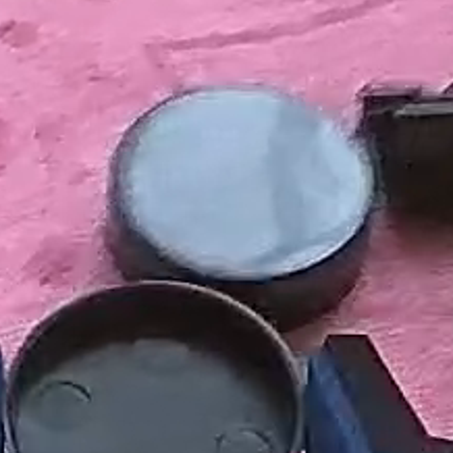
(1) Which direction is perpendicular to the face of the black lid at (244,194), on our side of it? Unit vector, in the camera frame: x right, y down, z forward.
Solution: [0.06, -0.62, -0.78]
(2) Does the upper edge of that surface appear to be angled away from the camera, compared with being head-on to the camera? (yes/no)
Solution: Yes
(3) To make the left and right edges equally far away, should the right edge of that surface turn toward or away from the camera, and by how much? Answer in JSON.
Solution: {"turn": "toward", "degrees": 5}
